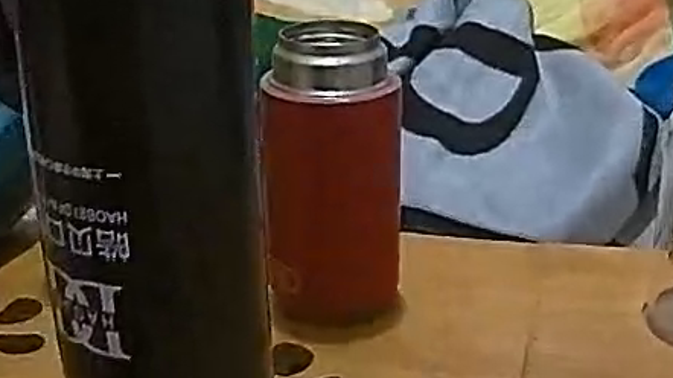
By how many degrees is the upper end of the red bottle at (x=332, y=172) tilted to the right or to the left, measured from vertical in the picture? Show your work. Ends: upper (x=334, y=20); lower (x=330, y=323)
Result: right by 1°
